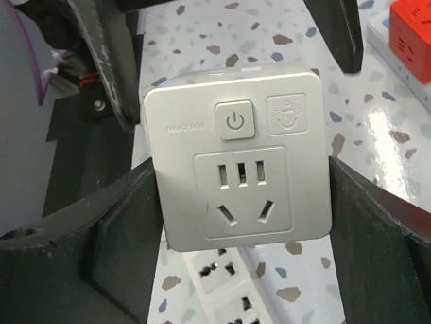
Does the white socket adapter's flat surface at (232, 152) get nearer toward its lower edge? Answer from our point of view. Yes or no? No.
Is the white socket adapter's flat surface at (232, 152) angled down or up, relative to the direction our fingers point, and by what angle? Up by 37°.
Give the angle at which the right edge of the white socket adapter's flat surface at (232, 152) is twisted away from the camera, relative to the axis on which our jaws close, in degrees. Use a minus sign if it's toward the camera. 0
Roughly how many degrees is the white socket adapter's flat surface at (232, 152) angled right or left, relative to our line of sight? Left by 3°.
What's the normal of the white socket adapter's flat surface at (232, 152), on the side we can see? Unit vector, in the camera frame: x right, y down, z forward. (-0.10, 0.33, -0.94)
